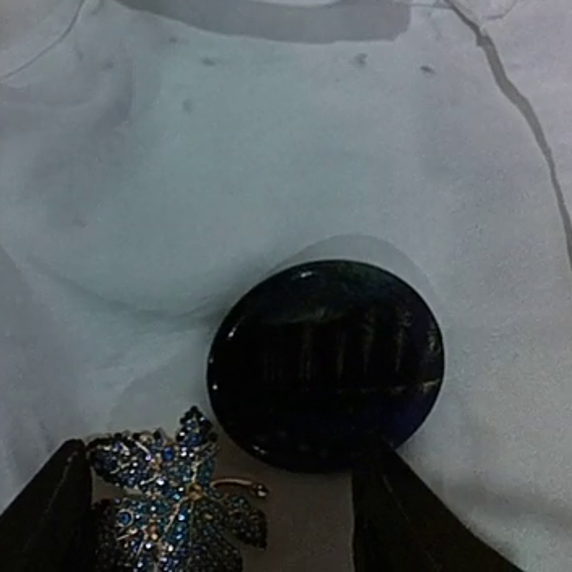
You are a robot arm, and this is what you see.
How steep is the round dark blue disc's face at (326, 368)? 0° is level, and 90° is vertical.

4 deg

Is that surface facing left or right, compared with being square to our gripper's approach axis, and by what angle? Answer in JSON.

{"direction": "left", "degrees": 11}

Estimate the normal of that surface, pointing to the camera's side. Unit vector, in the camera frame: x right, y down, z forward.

x=-0.03, y=0.03, z=-1.00

